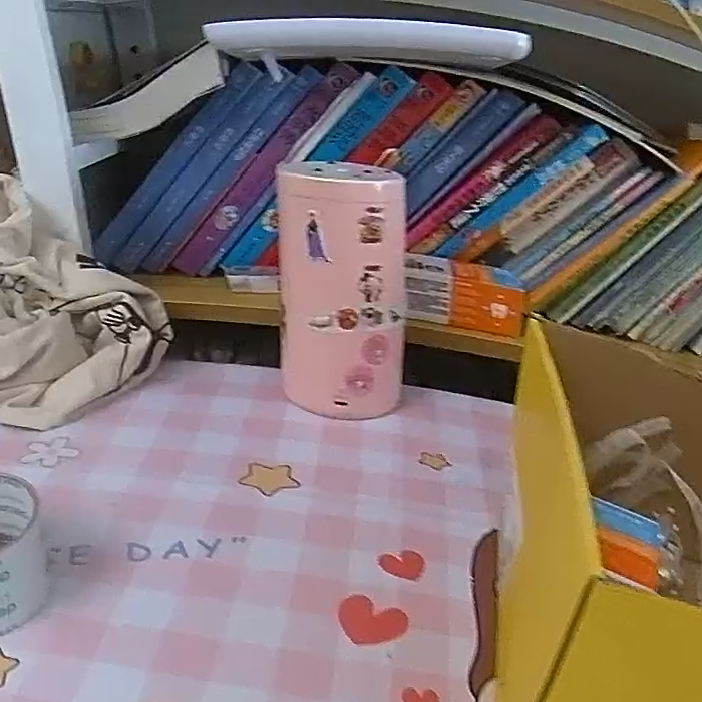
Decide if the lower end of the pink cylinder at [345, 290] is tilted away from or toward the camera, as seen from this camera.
away
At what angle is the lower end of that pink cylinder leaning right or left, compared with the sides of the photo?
0°
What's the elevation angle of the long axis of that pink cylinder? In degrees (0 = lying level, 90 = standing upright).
88°
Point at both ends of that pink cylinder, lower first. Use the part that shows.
[341, 417] and [343, 163]
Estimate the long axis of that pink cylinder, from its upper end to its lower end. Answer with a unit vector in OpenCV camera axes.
(-0.07, 0.93, 0.35)
